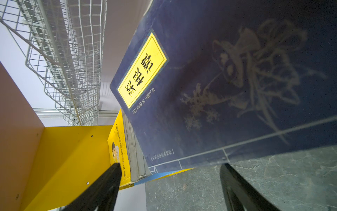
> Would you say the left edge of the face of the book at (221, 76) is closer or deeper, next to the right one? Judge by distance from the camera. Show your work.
Normal (right, down, forward): x=-0.70, y=0.17, z=-0.70
Result: Deeper.
